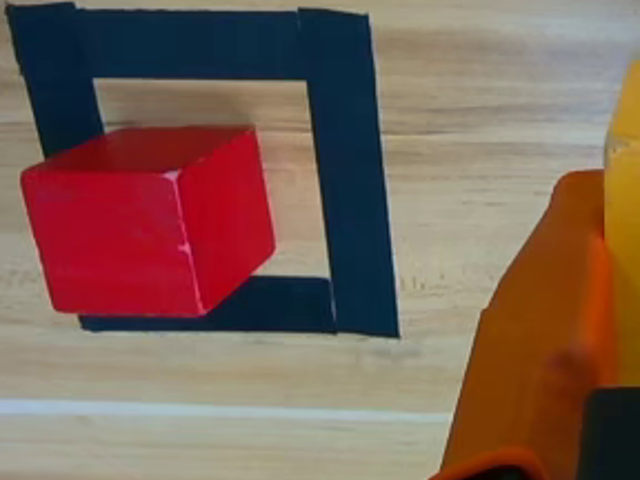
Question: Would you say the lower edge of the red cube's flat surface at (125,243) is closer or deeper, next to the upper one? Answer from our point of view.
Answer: Deeper.

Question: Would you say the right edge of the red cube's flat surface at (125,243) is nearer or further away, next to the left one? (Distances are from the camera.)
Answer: Nearer.

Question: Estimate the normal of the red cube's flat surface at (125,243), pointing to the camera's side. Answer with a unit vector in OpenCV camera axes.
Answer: [-0.38, 0.42, -0.83]

